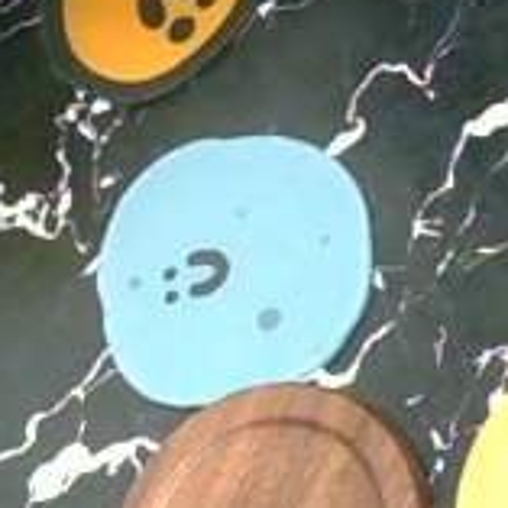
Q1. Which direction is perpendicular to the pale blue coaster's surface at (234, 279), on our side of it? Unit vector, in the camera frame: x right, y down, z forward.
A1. x=-0.46, y=-0.44, z=-0.77

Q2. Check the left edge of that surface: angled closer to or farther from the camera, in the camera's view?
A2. Farther

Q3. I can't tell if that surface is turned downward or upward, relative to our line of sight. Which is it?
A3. Up

